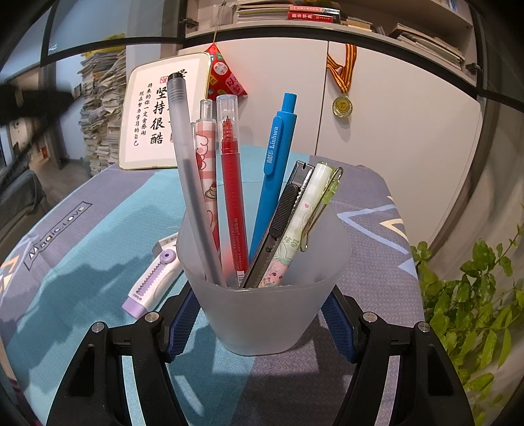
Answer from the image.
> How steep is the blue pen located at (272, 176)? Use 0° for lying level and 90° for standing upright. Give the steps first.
Ends: lower (253, 260); upper (292, 93)
Axis, upper to lower (right, down, forward): (-0.20, 0.88, 0.42)
Up: (0.05, -0.80, -0.60)
Result: 76°
